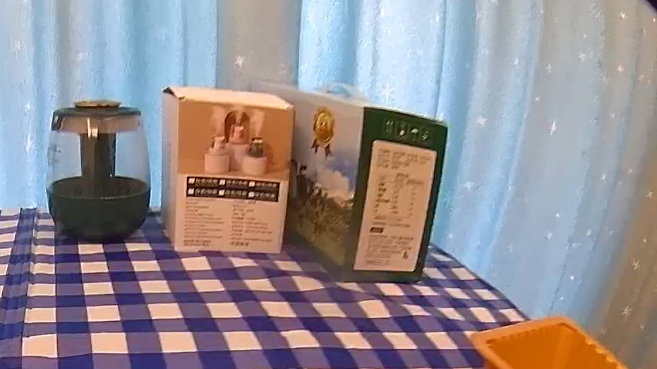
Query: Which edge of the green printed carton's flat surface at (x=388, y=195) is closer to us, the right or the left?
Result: Left
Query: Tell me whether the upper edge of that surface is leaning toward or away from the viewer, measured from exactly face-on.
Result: Toward
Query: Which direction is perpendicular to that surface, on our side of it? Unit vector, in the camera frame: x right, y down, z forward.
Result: x=0.49, y=0.26, z=-0.83
